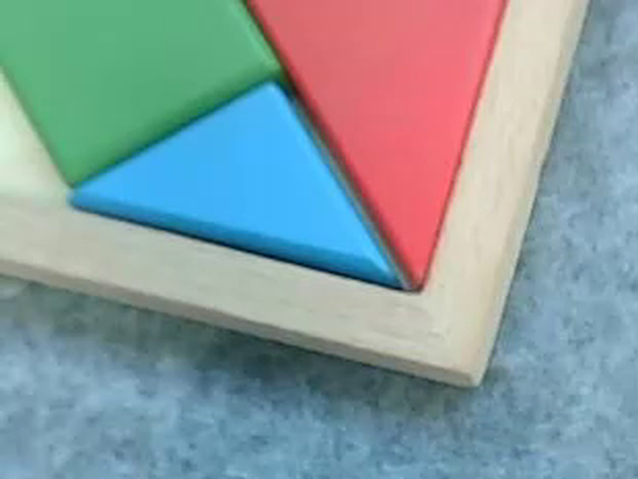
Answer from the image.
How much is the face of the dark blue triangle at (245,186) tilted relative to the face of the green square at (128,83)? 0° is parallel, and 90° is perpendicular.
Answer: 3 degrees
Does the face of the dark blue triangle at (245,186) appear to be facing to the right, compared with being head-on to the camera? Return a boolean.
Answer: False
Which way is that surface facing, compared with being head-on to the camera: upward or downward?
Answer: Up
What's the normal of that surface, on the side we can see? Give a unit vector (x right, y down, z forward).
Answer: [-0.31, -0.37, -0.88]
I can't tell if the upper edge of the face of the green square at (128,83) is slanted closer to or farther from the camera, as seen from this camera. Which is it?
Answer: Farther
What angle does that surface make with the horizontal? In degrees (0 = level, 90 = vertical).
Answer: 3 degrees
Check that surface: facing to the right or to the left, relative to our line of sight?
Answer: Left
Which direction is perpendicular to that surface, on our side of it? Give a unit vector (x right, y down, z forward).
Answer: [-0.29, -0.33, -0.90]
